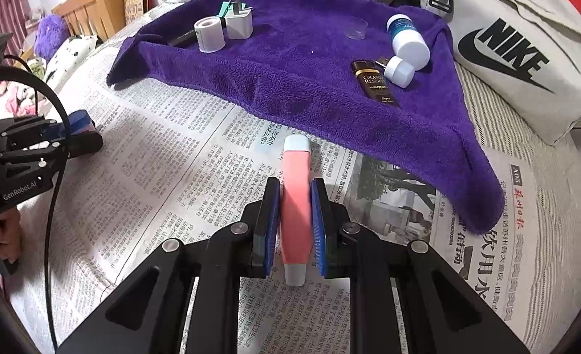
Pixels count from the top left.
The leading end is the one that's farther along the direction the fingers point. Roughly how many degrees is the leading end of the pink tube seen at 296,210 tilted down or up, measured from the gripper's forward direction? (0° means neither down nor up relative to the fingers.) Up by 39°.
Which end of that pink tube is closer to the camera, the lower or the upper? The lower end.
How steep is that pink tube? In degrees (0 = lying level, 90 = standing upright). 4°.
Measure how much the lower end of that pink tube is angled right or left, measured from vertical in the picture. Left by 1°.
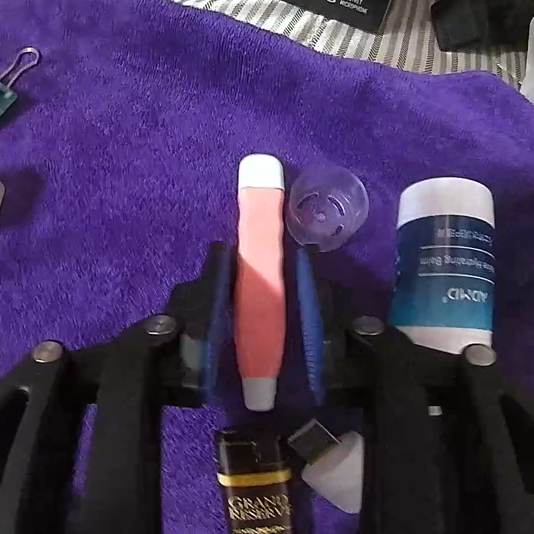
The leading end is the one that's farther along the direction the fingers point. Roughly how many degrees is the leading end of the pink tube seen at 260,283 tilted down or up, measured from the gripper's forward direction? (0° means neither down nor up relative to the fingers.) Up by 48°.
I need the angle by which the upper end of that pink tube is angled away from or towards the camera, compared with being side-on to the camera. Away from the camera by 9°.
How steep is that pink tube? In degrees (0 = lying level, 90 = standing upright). 0°.
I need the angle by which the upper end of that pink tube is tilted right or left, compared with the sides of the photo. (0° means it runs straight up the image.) Right by 1°.
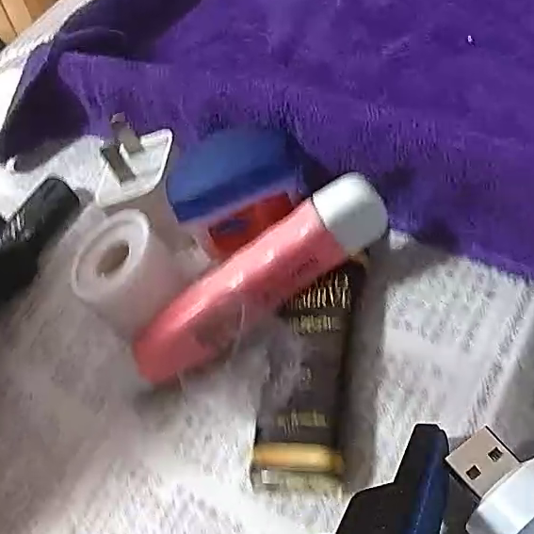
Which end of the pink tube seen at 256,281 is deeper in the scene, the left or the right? The left end.
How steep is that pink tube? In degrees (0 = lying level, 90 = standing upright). 12°.
